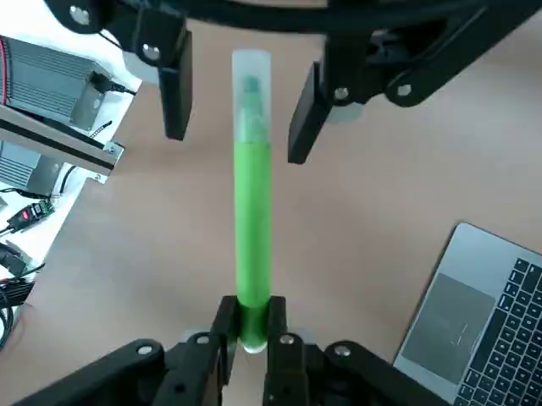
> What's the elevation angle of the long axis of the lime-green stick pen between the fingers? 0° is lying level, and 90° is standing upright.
19°
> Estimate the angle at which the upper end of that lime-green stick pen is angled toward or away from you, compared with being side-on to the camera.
14° toward
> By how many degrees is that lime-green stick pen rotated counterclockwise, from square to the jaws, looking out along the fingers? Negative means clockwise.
-1
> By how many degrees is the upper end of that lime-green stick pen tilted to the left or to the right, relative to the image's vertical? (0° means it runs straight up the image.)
0°
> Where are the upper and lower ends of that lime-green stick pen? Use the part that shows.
(252, 50) and (253, 352)
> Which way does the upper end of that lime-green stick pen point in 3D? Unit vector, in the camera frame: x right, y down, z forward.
x=0.01, y=-0.98, z=-0.20
